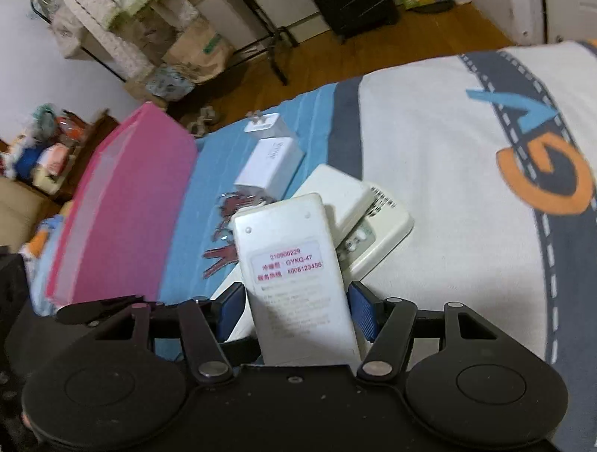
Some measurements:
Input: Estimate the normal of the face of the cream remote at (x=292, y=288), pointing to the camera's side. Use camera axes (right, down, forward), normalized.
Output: [-0.09, -0.18, -0.98]
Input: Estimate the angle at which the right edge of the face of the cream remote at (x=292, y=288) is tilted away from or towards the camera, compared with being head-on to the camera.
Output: 6 degrees towards the camera
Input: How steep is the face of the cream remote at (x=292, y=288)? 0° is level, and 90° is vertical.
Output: 33 degrees
